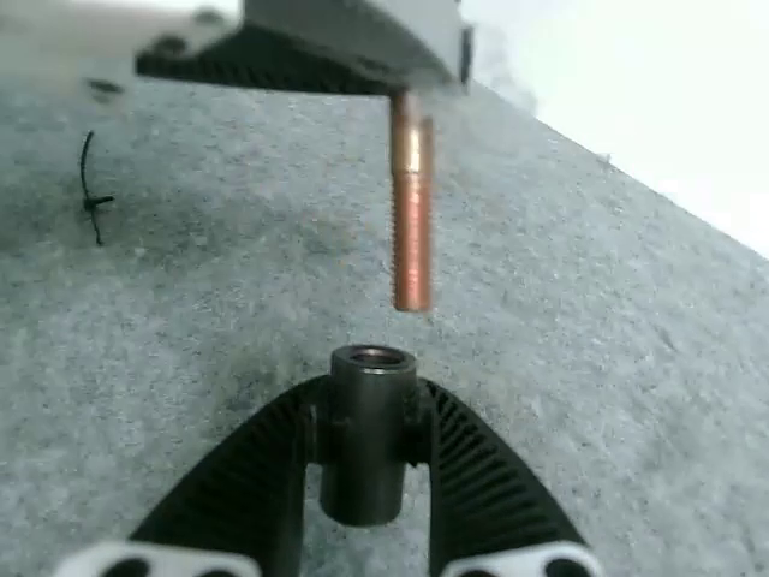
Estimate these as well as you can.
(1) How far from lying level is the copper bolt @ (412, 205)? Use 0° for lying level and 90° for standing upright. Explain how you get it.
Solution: Ends: upper (411, 92); lower (413, 311)
Axis, lower to upper (right, down, forward): x=0.00, y=-0.99, z=0.12
Up: x=0.21, y=-0.71, z=-0.68
Result: 38 degrees
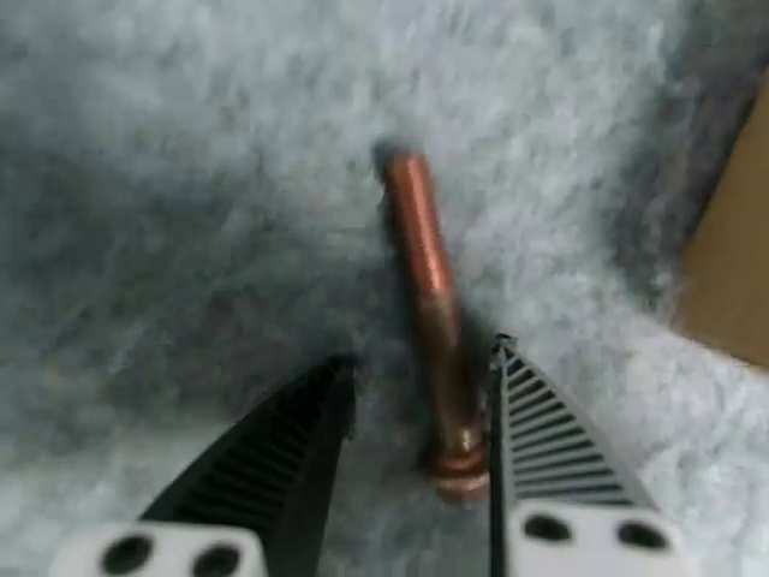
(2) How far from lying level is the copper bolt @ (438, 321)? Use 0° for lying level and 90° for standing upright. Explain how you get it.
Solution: Ends: upper (406, 153); lower (472, 499)
Axis, lower to upper (right, down, forward): x=-0.20, y=-0.97, z=-0.16
Up: x=0.22, y=0.12, z=-0.97
Result: 1 degree
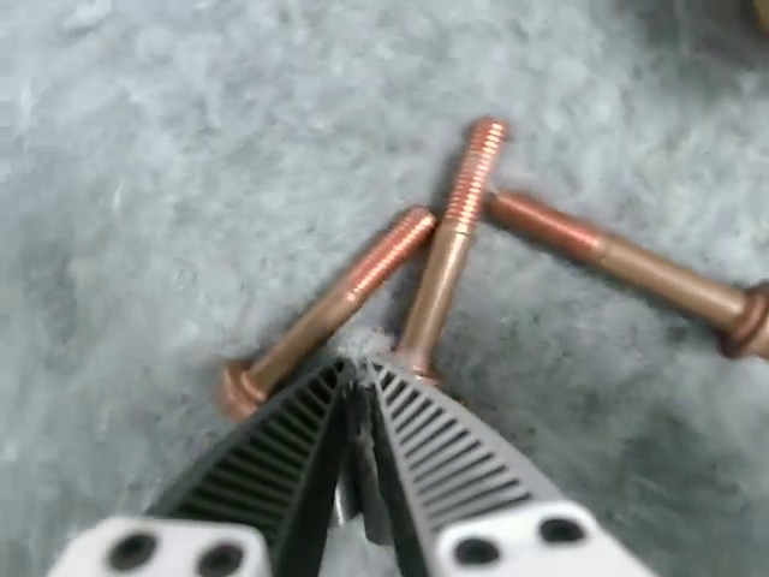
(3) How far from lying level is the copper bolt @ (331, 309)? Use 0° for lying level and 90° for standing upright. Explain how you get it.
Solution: Ends: left (225, 411); right (431, 213)
Axis, right to left (right, down, forward): x=-0.72, y=0.69, z=0.07
Up: x=-0.15, y=0.05, z=-0.99
Result: 4 degrees
